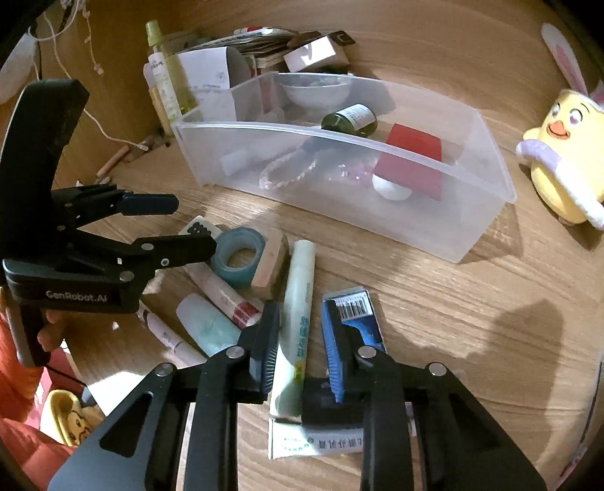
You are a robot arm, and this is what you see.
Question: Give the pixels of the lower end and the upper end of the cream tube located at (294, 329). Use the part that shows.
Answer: (284, 417) and (305, 240)

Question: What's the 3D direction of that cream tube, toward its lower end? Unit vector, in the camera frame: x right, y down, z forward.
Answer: x=-0.09, y=0.76, z=-0.64

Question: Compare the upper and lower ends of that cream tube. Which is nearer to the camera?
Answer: Lower

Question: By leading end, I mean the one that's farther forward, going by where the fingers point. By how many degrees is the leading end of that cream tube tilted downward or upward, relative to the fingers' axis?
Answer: 36° up

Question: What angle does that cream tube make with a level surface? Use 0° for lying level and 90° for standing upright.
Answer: 4°

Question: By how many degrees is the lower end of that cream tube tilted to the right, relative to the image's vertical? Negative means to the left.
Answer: -7

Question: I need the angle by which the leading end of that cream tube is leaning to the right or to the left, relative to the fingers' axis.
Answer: 7° right

